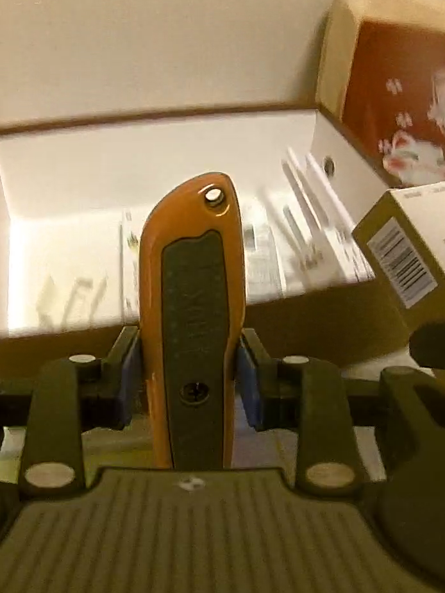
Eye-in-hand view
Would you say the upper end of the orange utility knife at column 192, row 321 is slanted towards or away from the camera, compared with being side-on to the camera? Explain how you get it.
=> Ends: upper column 197, row 172; lower column 186, row 469
Axis, lower to upper (right, down, forward): [0.04, -0.98, -0.20]
Result: Towards the camera.
